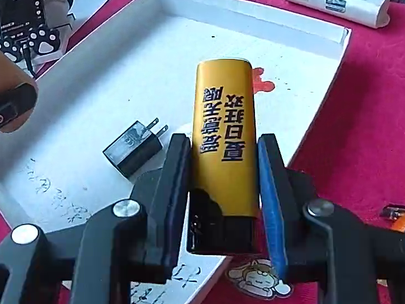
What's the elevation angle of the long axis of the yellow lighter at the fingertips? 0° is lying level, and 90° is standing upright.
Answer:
9°
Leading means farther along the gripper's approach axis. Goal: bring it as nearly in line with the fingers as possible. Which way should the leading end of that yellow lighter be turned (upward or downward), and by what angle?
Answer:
turn it down by 35°
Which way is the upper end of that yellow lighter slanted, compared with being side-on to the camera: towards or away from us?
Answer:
away
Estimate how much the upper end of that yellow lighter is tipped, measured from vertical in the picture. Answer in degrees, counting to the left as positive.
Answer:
0
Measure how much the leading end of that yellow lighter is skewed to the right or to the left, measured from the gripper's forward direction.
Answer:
0°
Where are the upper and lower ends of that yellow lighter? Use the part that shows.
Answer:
(x=224, y=59) and (x=225, y=255)
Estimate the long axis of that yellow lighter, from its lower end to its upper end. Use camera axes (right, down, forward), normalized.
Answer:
[0.03, -0.92, 0.40]
